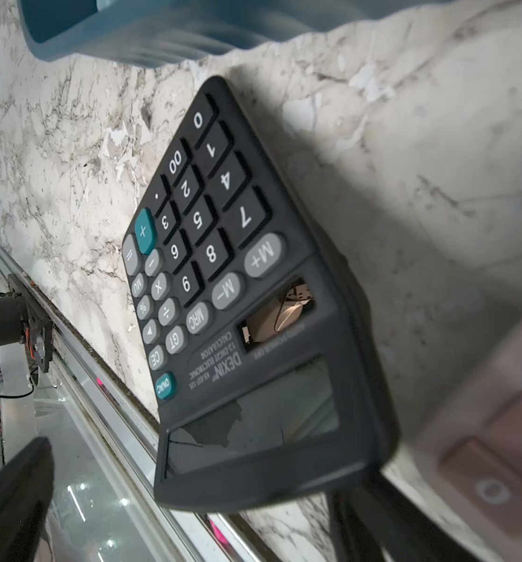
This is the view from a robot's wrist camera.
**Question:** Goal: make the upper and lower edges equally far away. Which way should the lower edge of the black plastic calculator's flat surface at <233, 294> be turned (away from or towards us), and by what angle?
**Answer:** 0°.

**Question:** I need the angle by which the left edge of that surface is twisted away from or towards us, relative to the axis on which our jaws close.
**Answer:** 56° away from us.

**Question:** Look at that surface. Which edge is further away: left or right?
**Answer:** The left edge.

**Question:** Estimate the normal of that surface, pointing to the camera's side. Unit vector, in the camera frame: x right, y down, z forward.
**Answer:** [-0.66, -0.03, -0.75]

